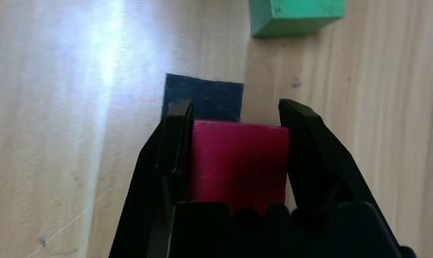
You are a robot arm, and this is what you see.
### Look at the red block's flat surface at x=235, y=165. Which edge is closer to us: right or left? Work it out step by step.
Normal (right, down, forward): (0.11, 0.01, -0.99)
Result: the left edge

